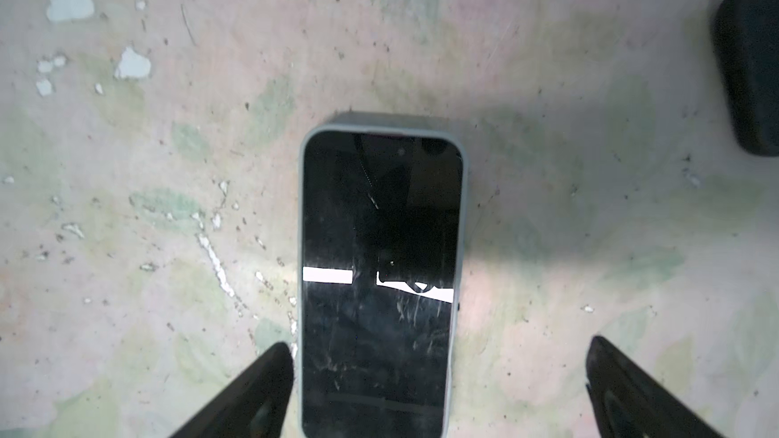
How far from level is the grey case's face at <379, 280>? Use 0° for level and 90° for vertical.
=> 1 degree
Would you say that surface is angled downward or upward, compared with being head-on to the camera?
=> Down
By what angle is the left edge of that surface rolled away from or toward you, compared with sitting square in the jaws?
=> 0 degrees
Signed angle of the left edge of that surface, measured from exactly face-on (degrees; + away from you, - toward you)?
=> 10
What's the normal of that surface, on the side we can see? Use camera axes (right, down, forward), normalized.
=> x=-0.13, y=0.25, z=-0.96
